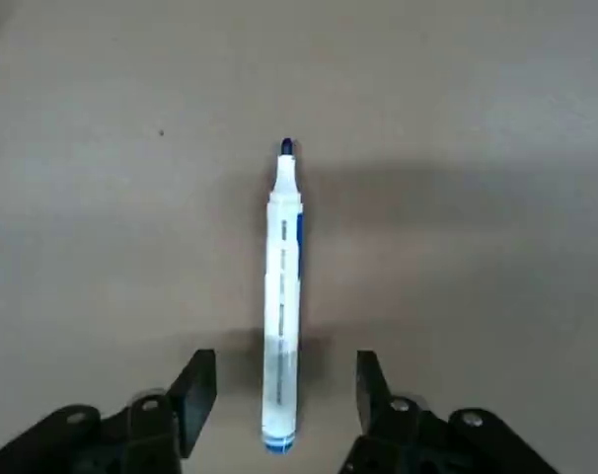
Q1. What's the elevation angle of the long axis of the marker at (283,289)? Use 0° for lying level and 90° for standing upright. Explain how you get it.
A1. Ends: lower (278,453); upper (287,138)
Axis, upper to lower (right, down, forward): x=-0.03, y=0.99, z=0.10
Up: x=0.00, y=0.12, z=-0.99
Result: 1 degree

